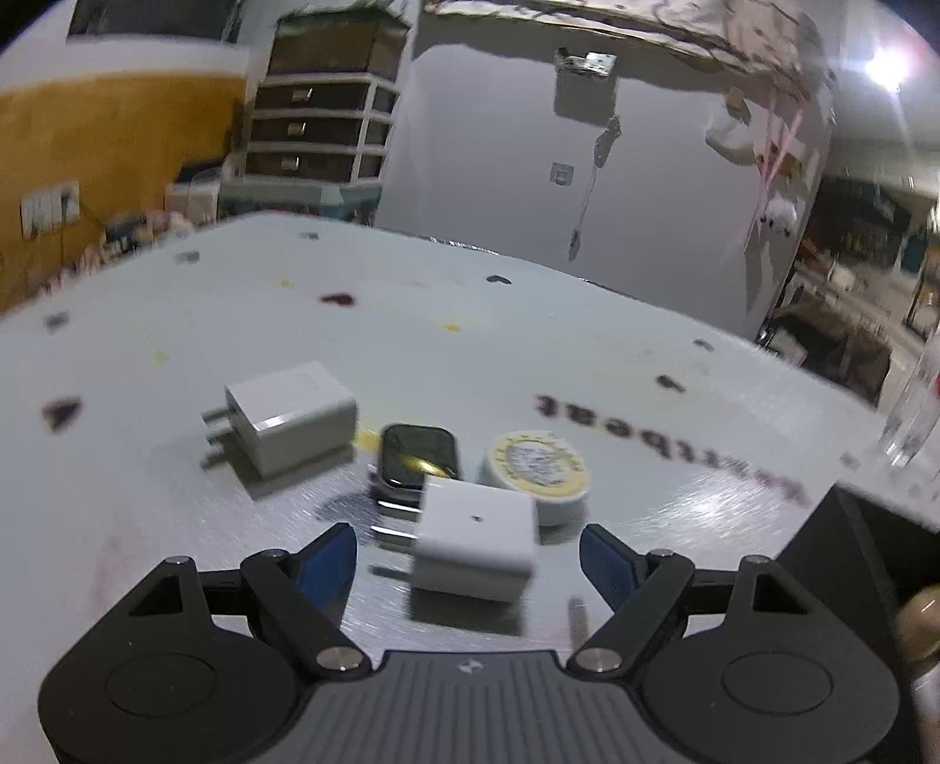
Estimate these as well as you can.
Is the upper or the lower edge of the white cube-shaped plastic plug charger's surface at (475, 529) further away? upper
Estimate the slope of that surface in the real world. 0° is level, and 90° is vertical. 1 degree
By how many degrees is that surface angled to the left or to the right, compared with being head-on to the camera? 16 degrees right
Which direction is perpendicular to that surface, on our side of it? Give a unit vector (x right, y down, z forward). (0.21, -0.83, -0.52)
